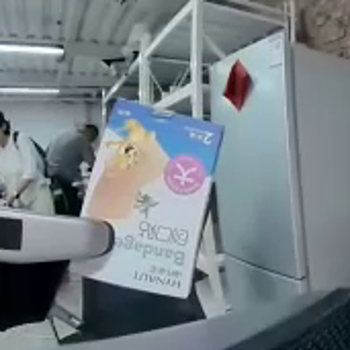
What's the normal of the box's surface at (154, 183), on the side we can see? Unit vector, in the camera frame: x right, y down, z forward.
x=-0.16, y=-0.13, z=-0.98
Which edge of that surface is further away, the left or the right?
left
